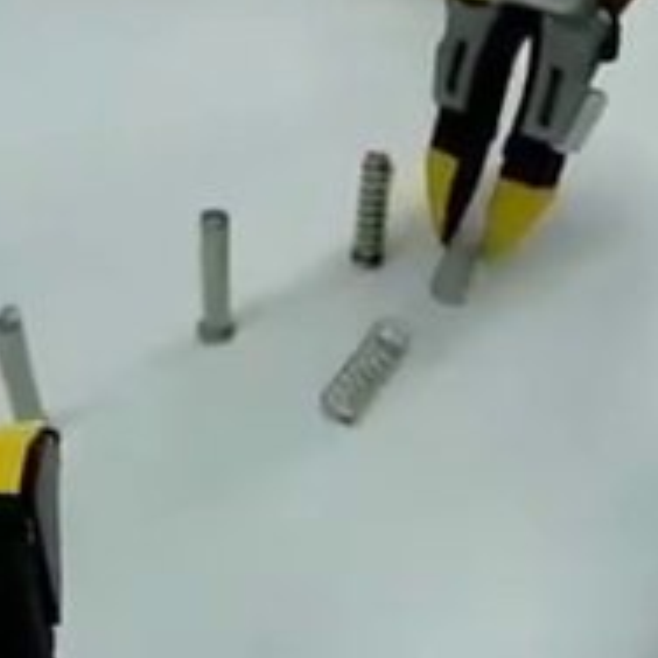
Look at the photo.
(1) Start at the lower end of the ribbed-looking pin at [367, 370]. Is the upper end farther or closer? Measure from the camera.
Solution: farther
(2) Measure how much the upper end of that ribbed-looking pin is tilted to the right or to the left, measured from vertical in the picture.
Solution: to the right by 37 deg
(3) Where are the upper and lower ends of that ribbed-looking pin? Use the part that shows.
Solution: [402, 322] and [331, 417]
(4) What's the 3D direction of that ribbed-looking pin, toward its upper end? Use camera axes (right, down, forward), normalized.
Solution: [0.49, -0.58, 0.65]
